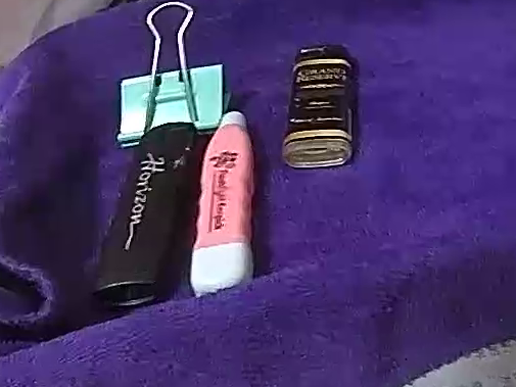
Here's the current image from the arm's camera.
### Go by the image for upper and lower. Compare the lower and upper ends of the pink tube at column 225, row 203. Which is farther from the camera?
Upper

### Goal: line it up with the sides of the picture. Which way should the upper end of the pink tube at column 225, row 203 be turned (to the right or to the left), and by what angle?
Turn it left by 5°

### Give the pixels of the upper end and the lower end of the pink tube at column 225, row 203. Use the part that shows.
column 234, row 112 and column 220, row 294

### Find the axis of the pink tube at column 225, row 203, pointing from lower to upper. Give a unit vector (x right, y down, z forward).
(0.00, -0.62, 0.78)

